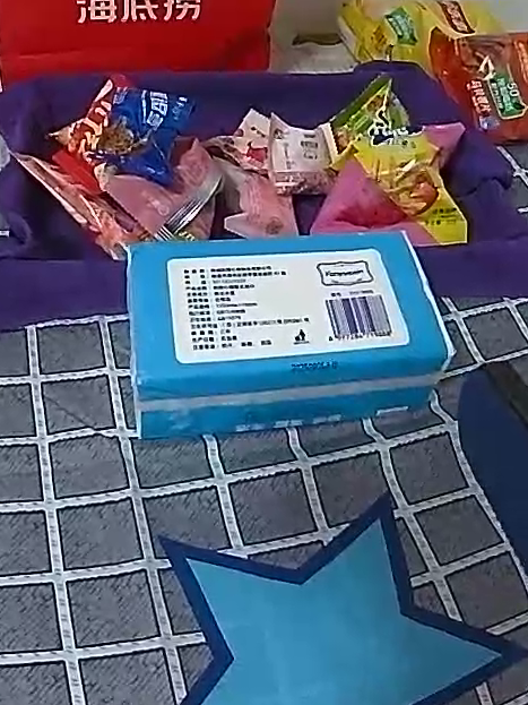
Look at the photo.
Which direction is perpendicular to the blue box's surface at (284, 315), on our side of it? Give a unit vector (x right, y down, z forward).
x=0.12, y=-0.55, z=-0.83
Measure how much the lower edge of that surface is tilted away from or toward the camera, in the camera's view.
Toward the camera by 37°
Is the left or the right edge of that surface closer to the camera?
The left edge
